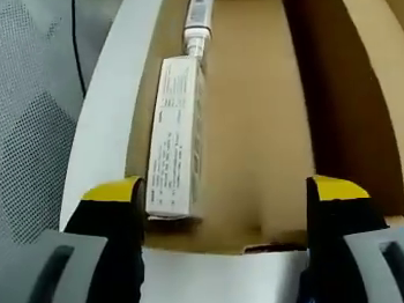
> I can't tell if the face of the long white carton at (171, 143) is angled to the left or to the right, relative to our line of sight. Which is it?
Left.
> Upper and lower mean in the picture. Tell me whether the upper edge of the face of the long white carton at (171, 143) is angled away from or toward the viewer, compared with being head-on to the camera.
Away.
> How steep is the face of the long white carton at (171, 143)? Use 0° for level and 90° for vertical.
2°.
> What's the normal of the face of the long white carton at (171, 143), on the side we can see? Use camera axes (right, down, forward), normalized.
x=-0.12, y=-0.29, z=-0.95
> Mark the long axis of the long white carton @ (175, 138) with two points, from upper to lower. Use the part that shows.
(180, 55) and (173, 219)
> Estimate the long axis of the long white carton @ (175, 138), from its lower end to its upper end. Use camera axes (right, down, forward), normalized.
x=0.00, y=-0.96, z=0.28
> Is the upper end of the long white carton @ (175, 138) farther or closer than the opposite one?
Farther.
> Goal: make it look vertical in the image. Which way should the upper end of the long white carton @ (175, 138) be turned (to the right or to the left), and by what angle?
Turn it 3° left.
